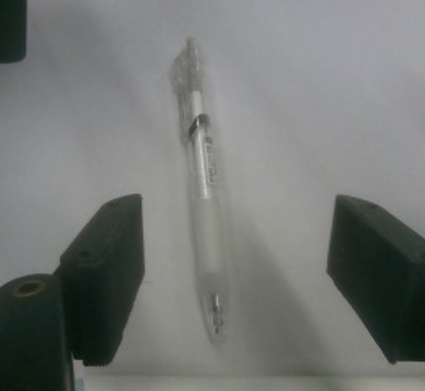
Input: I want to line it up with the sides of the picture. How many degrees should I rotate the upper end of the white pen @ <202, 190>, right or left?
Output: Turn it right by 7 degrees.
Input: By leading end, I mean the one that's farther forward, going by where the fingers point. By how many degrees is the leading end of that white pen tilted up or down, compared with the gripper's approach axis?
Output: Up by 51 degrees.
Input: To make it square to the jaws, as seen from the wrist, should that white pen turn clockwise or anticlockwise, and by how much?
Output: Turn it clockwise by 9 degrees.
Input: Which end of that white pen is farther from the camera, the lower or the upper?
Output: Upper.
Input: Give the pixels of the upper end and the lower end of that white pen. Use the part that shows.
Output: <184, 40> and <220, 339>
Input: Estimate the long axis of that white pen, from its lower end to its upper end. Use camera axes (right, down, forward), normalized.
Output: [-0.12, -0.93, 0.35]
